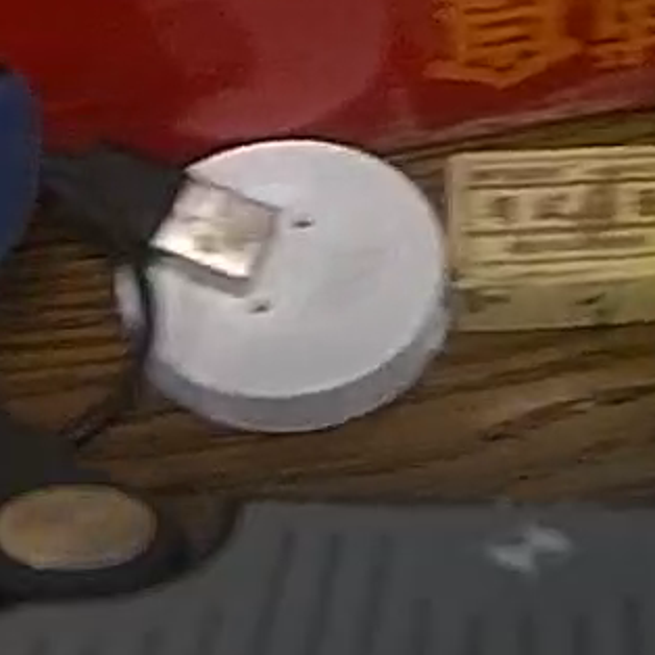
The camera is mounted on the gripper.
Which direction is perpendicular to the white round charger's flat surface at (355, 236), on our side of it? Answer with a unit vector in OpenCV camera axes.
(-0.09, -0.52, -0.85)

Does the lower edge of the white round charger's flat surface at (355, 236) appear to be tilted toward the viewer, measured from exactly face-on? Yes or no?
yes

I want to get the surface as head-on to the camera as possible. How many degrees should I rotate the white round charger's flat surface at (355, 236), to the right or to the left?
turn it right by 5°

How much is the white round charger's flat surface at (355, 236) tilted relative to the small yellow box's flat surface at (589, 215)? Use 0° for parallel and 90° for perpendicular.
2°

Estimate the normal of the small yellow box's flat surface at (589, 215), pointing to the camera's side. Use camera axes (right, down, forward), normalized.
(-0.11, -0.54, -0.83)

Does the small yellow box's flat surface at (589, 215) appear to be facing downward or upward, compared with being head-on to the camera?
up

